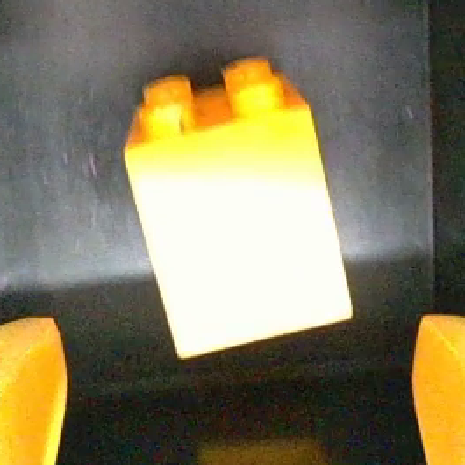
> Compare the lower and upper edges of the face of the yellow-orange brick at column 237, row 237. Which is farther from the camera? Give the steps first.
Normal (right, down, forward): x=0.04, y=0.33, z=-0.94
Result: Lower
